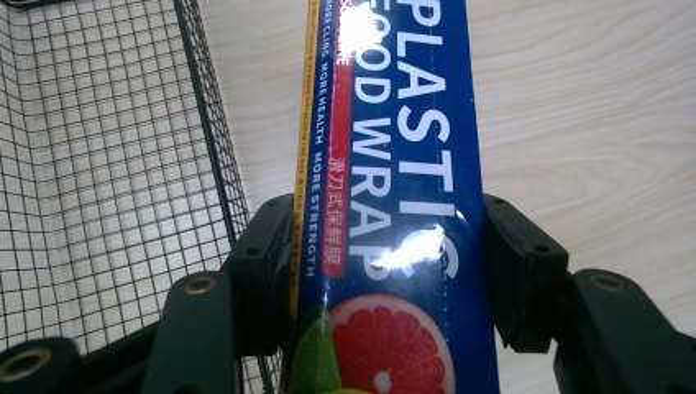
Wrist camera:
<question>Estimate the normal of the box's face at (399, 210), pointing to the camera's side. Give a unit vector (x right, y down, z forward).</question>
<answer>(0.11, -0.31, -0.94)</answer>
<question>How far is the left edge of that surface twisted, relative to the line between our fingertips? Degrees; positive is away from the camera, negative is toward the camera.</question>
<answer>-6</answer>
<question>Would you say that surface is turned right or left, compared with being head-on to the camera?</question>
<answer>Right.</answer>
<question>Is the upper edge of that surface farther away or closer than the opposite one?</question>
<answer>Farther away.</answer>
